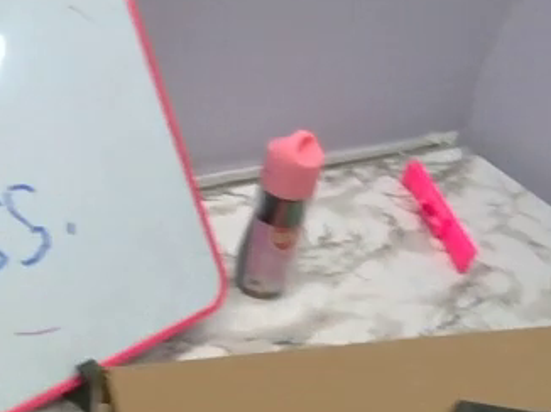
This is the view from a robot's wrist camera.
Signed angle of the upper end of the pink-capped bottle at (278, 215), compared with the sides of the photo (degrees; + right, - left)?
15
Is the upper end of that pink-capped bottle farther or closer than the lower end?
closer
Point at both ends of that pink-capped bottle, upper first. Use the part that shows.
(301, 129) and (256, 297)
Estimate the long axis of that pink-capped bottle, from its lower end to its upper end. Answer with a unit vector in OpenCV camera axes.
x=0.22, y=-0.85, z=-0.48
